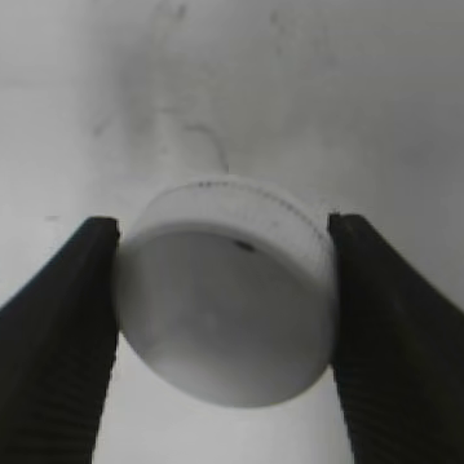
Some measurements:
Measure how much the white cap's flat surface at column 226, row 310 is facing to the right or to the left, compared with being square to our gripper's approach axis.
Left by 14 deg.
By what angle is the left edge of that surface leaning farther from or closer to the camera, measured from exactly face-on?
Farther by 15 deg.
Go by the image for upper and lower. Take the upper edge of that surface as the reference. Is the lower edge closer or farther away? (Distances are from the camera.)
Farther away.
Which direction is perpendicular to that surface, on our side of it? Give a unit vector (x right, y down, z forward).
(-0.22, 0.43, -0.88)
